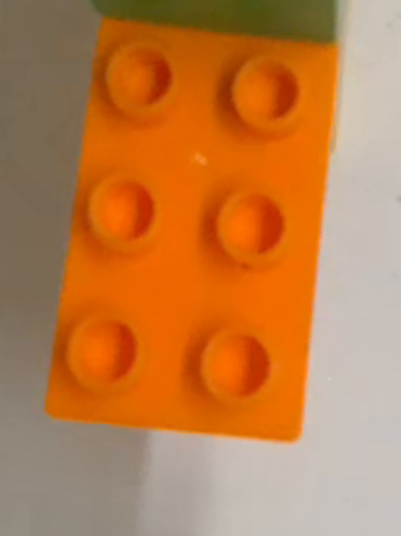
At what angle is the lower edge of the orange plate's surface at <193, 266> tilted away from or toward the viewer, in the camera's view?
4 deg toward
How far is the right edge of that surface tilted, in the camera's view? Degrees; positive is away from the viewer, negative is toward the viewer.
-12
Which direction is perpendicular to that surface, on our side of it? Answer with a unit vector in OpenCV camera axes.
(-0.20, -0.07, -0.98)
